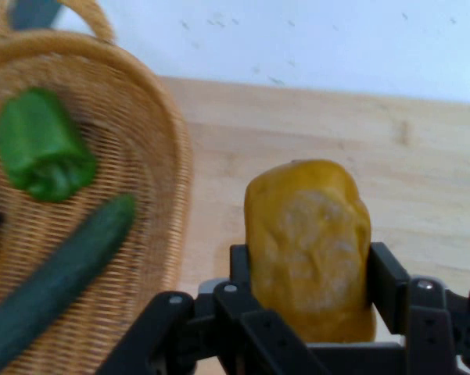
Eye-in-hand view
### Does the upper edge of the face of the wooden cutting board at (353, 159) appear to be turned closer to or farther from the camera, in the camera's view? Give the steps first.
Normal (right, down, forward): (-0.12, -0.33, -0.94)
Result: farther

